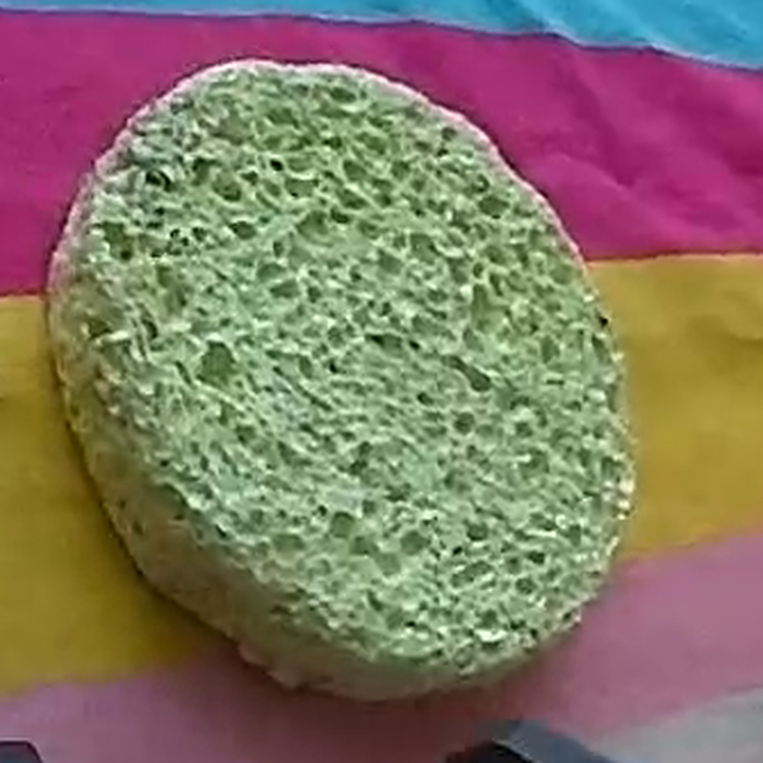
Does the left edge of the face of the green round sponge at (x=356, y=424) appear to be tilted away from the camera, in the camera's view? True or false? false
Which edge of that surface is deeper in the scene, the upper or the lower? the upper edge
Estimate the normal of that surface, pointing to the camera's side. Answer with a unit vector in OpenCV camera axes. x=0.56, y=-0.42, z=-0.72
